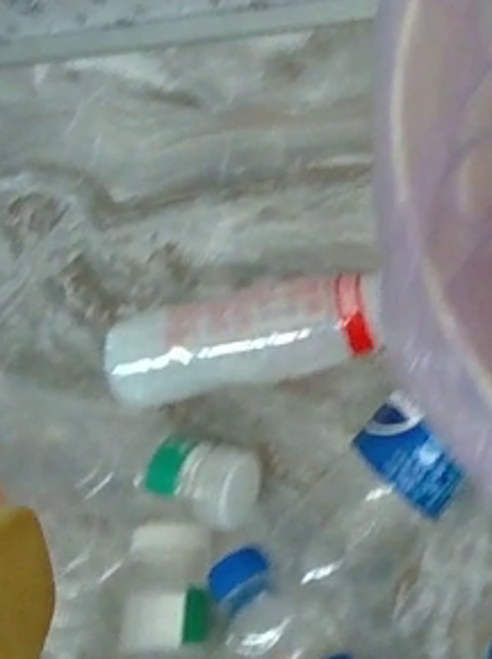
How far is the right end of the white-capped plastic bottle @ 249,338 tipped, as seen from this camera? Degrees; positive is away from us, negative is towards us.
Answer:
-14
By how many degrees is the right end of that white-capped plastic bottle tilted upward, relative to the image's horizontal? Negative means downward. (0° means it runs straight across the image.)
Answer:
12
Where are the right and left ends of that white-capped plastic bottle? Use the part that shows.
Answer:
384,309 and 104,370
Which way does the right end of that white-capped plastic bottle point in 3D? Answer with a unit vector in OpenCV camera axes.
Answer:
[0.95, -0.20, -0.24]
